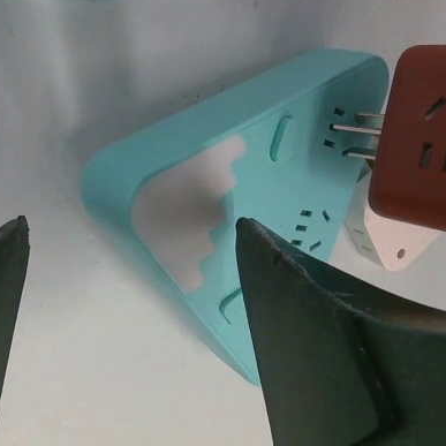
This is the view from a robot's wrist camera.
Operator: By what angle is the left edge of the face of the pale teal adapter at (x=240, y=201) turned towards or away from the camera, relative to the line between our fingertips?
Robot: towards the camera by 31 degrees
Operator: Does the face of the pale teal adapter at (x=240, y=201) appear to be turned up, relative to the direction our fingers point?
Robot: yes
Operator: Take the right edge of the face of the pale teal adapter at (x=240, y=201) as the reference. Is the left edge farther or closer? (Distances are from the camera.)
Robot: closer
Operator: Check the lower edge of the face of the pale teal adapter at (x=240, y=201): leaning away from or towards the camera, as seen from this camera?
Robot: away from the camera
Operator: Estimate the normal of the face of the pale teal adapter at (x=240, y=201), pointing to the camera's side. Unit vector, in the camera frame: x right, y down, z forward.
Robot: x=0.65, y=0.34, z=-0.68
